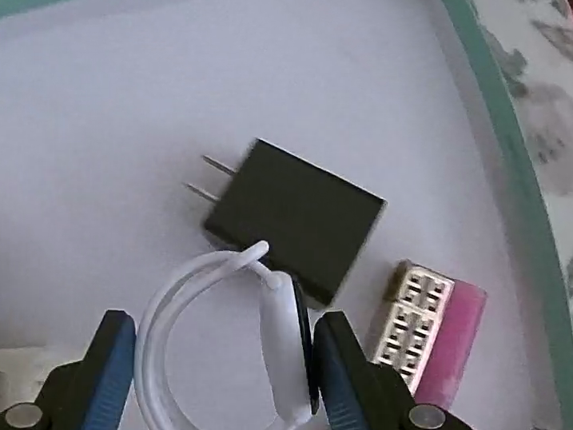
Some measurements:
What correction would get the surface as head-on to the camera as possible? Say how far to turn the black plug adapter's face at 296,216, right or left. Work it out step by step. Normal (right, down, forward): (0.03, -0.27, -0.96)
Result: turn it left by 3°
